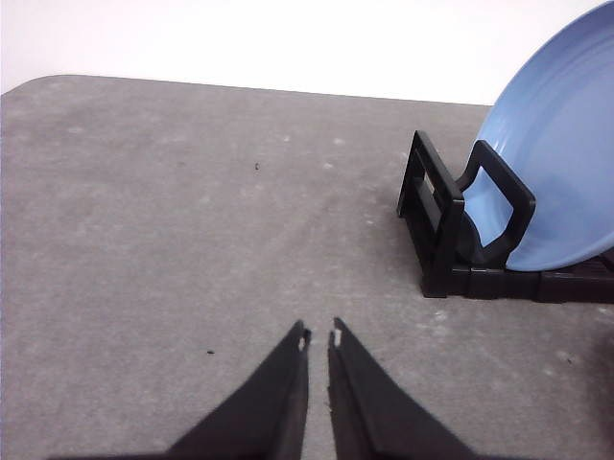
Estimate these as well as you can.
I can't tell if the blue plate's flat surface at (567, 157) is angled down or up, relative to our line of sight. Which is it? Up.
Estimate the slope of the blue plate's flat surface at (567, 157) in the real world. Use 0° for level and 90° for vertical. 70 degrees.
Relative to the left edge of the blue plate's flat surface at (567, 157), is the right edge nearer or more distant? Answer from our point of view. Nearer.
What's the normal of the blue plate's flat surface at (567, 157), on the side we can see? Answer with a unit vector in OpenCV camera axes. (-0.92, -0.32, -0.24)
